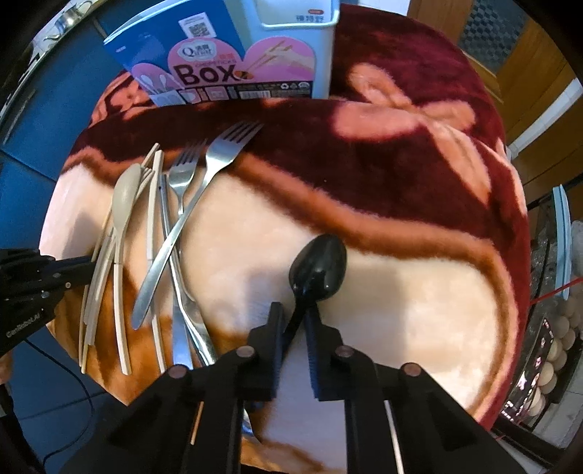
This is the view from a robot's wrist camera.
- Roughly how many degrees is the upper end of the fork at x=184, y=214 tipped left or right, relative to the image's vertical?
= Right by 29 degrees.
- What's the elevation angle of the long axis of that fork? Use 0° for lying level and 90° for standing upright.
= 4 degrees.
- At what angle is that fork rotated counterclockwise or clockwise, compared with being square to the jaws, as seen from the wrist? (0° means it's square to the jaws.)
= Clockwise by 28 degrees.
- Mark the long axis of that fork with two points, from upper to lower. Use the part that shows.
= x=251, y=116 and x=136, y=321
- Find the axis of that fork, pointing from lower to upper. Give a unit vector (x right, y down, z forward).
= x=0.43, y=-0.87, z=0.23
